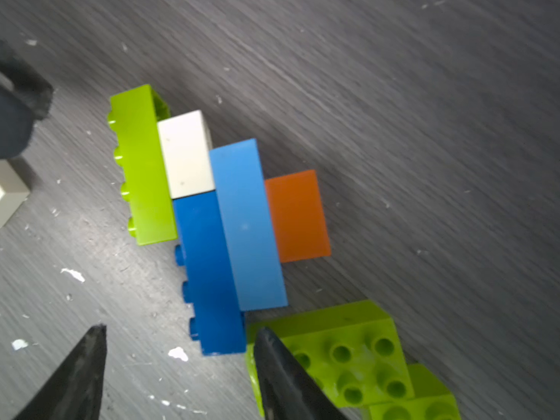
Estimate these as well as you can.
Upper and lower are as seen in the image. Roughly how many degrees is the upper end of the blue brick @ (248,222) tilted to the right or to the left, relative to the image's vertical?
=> 13 deg to the left
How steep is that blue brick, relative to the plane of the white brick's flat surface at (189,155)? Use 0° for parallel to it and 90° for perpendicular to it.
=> 1 deg
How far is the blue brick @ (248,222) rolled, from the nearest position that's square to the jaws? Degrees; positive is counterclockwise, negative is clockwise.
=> 16
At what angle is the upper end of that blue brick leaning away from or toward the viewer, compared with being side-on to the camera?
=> 9 deg toward the viewer
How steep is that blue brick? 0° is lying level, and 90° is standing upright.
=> 1 deg
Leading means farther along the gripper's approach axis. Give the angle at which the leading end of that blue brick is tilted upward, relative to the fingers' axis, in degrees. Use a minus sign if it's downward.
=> 63
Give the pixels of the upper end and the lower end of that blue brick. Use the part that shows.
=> (230,144) and (267,308)
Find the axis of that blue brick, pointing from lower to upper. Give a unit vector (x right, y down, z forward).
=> (-0.22, -0.97, -0.13)
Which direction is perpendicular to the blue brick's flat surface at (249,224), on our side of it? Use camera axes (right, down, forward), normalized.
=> (0.14, 0.10, -0.99)
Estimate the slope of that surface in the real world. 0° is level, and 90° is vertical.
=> 1 deg
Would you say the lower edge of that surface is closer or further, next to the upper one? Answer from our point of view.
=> further
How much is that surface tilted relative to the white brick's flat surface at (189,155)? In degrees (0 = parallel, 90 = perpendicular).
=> 1 deg
